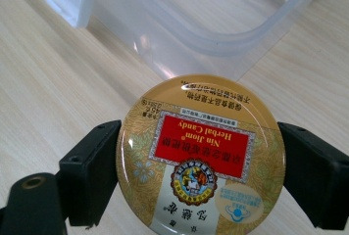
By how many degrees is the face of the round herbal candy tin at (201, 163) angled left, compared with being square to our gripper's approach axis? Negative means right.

0

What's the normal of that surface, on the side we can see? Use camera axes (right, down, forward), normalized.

(-0.01, -0.21, -0.98)

